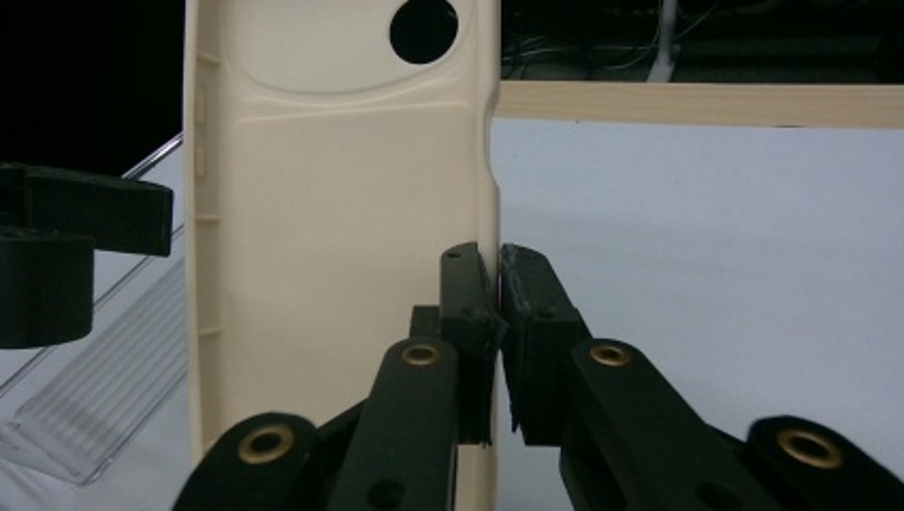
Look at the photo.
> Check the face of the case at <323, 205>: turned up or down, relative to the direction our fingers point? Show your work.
Normal (right, down, forward): [-0.22, -0.01, -0.98]
Fingers: [-0.01, -0.31, 0.95]
Result: up
